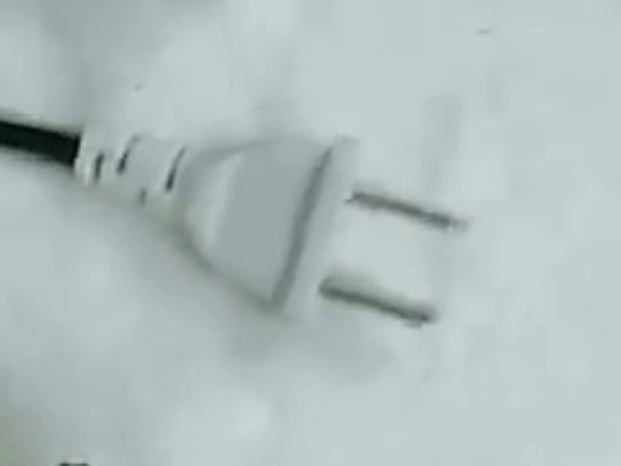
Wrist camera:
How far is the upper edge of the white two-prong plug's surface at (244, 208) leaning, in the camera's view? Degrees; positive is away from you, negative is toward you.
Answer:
13
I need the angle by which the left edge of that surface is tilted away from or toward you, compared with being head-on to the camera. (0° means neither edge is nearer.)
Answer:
3 degrees toward
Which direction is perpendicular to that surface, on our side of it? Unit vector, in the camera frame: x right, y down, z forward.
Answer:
x=0.10, y=-0.21, z=-0.97
